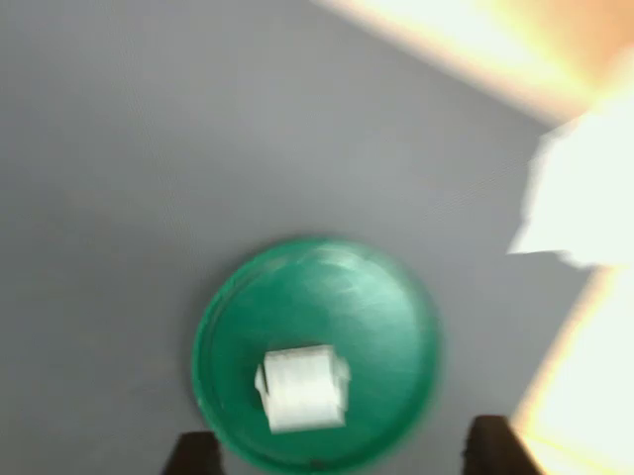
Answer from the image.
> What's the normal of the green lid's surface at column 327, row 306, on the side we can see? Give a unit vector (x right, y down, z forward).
[0.09, 0.15, -0.99]
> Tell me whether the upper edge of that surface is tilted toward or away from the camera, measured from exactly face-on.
Toward
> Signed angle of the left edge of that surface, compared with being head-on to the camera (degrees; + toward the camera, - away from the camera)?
6
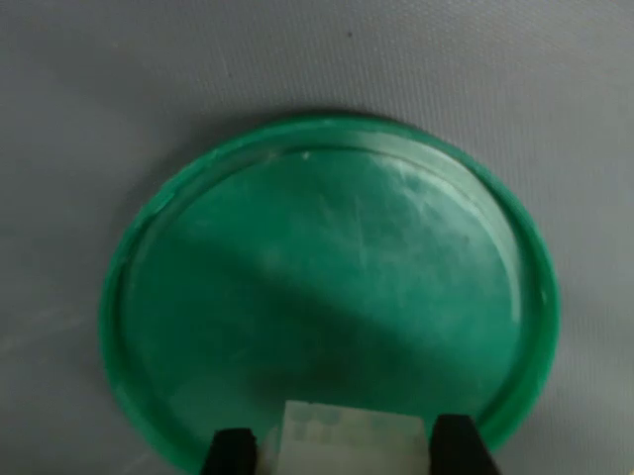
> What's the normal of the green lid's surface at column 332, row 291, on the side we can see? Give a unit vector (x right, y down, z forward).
[0.02, 0.37, -0.93]
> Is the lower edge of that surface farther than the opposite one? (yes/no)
Yes
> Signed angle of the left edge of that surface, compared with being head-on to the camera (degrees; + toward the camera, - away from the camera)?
3
